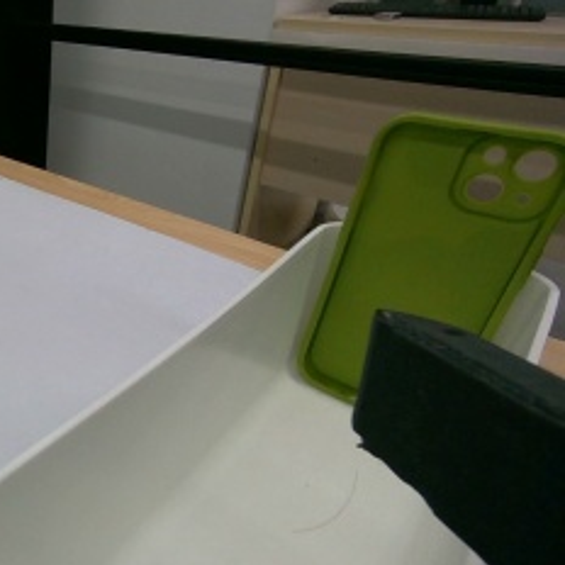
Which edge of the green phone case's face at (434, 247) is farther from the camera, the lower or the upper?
lower
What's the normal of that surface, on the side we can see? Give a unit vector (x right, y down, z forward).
(-0.31, 0.32, -0.89)
